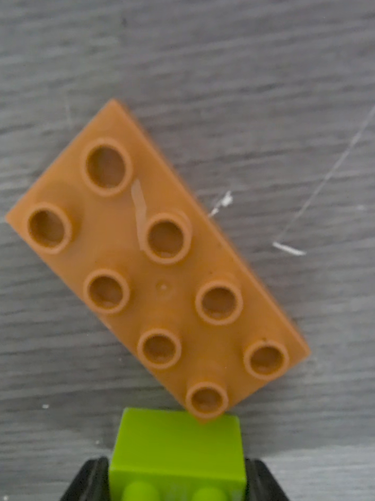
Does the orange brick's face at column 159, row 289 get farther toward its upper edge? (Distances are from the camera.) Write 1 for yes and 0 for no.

0

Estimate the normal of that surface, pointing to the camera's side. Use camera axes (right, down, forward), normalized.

(-0.05, 0.29, -0.96)

